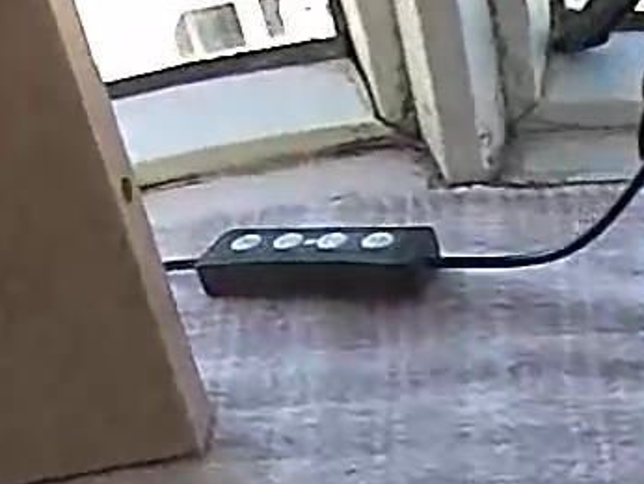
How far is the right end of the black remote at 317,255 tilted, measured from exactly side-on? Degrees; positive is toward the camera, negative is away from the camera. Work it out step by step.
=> Ends: right 440,253; left 194,263
Axis, left to right (right, down, forward): x=0.95, y=-0.03, z=-0.30
Result: 18
